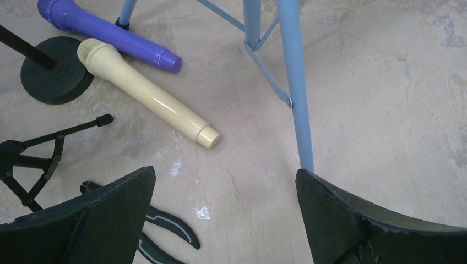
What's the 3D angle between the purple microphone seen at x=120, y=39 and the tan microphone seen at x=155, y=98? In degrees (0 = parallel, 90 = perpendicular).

11°

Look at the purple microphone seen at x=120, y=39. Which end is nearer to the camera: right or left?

right

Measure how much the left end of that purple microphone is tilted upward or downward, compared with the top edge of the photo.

24° up

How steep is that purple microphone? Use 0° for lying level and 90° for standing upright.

4°

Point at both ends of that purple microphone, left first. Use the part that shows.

x=37, y=3 and x=181, y=66

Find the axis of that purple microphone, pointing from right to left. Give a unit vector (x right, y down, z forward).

x=-0.90, y=-0.41, z=0.12

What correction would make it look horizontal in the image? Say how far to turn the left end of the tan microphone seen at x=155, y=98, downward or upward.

turn it 37° down

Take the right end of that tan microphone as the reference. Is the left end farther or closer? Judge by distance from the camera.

farther

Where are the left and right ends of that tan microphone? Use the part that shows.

x=80, y=43 and x=215, y=143

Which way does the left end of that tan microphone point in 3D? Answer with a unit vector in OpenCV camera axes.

x=-0.80, y=-0.58, z=0.14

